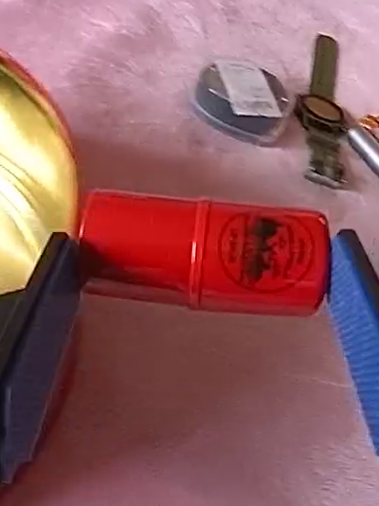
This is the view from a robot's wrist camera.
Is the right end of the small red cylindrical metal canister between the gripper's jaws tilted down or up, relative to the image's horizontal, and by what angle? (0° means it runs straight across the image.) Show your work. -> Ends: right (330,268); left (76,241)
Result: down by 6°
